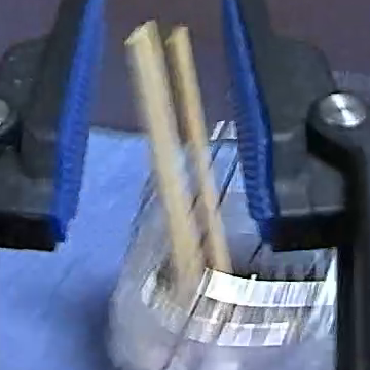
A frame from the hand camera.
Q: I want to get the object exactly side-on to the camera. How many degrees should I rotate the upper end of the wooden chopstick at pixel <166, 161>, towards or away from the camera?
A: Turn it 37° away from the camera
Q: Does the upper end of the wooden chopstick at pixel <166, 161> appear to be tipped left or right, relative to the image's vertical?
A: Left
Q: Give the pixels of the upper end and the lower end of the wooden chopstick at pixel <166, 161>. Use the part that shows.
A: <140, 22> and <195, 297>
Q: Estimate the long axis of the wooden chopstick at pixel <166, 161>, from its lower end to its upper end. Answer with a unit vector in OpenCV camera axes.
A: x=-0.14, y=-0.78, z=-0.61
